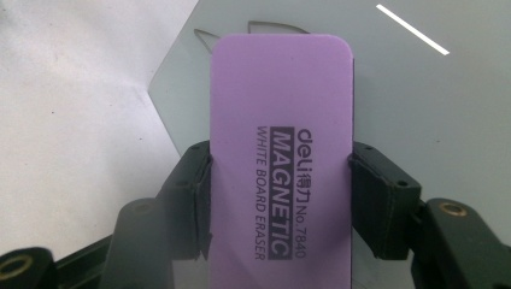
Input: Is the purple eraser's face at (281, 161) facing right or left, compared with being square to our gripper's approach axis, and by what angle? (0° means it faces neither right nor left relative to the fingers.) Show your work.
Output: Normal (right, down, forward): x=-0.05, y=-0.04, z=-1.00
Fingers: x=-0.01, y=-0.31, z=0.95
Result: Left by 3°.
